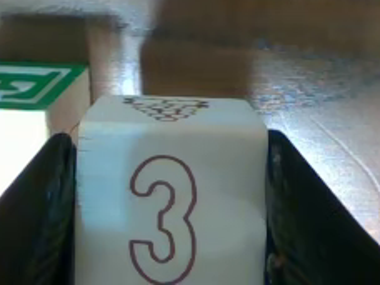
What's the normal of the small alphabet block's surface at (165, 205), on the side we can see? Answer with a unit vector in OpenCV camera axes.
x=0.07, y=0.18, z=-0.98

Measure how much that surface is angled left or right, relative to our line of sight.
2 deg right

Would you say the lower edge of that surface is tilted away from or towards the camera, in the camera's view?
Away

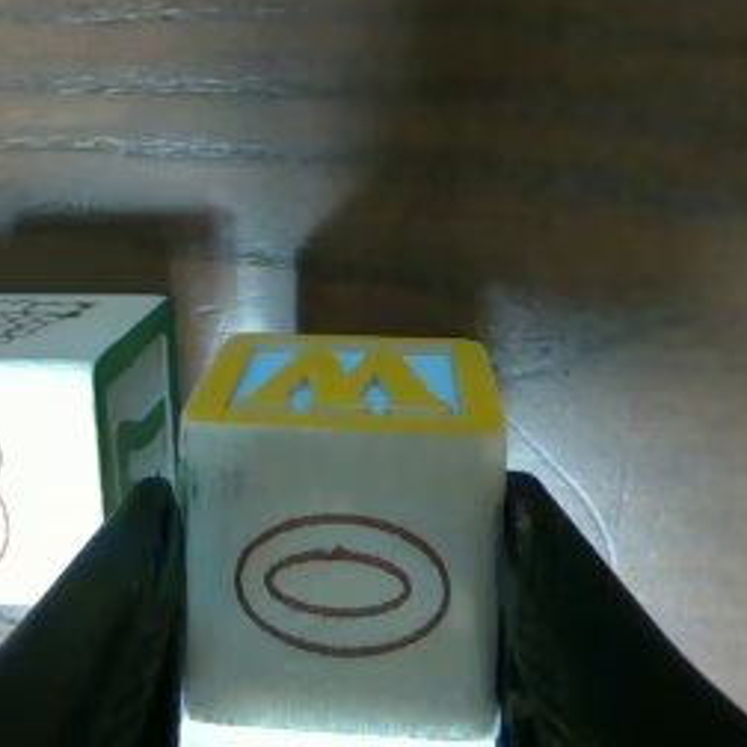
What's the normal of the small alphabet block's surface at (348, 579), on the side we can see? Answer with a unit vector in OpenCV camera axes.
x=0.01, y=0.18, z=-0.98

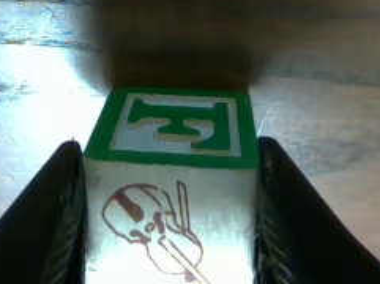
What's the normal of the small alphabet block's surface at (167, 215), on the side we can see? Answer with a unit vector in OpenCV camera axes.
x=-0.03, y=0.39, z=-0.92

